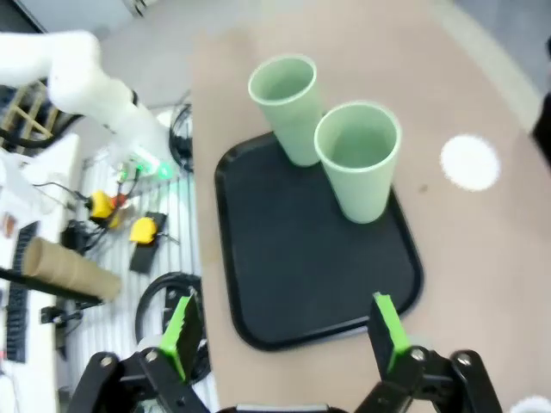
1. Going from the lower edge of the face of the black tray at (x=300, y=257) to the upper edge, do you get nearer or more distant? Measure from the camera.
More distant.
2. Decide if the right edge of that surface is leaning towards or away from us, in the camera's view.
Towards.
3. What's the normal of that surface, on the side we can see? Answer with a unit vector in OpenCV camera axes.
(-0.29, -0.41, -0.86)
